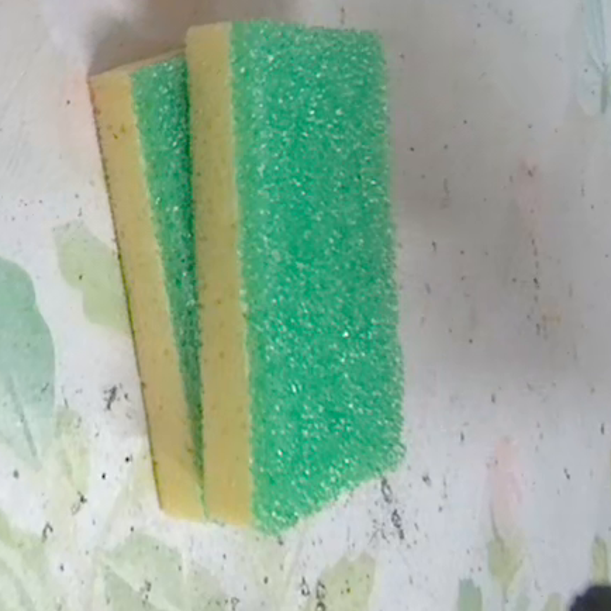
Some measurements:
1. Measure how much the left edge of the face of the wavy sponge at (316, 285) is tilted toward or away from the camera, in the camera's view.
58 degrees toward the camera
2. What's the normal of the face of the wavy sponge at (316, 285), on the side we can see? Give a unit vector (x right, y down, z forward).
x=0.84, y=0.06, z=-0.54
